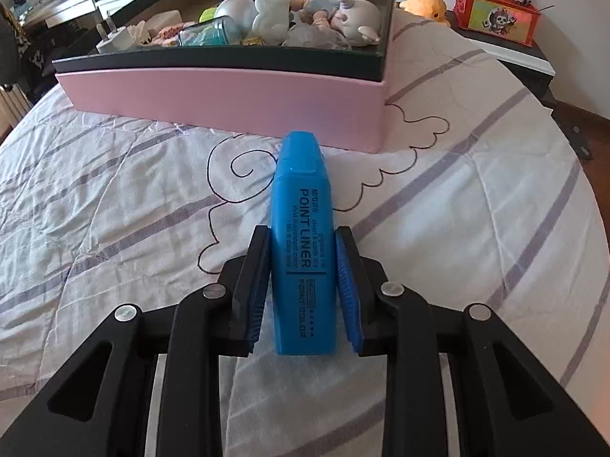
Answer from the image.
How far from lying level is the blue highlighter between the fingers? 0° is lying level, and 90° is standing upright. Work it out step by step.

Ends: upper column 299, row 131; lower column 306, row 355
Axis, lower to upper (right, down, forward): x=-0.03, y=-0.96, z=0.29
Up: x=-0.09, y=-0.46, z=-0.88
Result: 11°.

